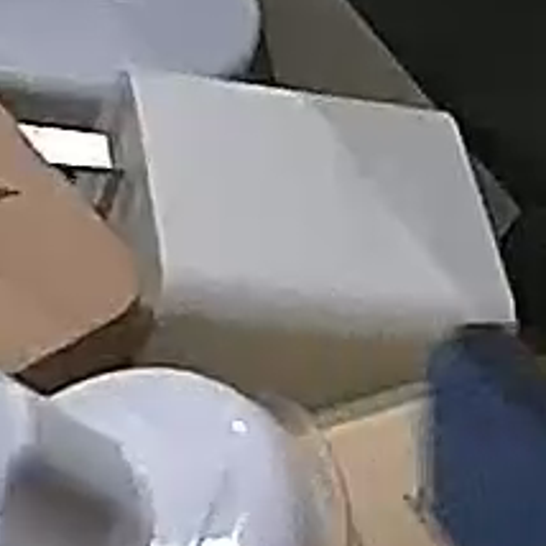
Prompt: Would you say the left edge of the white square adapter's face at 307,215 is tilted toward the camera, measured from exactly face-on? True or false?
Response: True

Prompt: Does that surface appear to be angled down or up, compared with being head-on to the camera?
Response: Up

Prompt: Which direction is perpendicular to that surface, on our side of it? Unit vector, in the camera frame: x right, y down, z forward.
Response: [0.37, -0.66, -0.66]

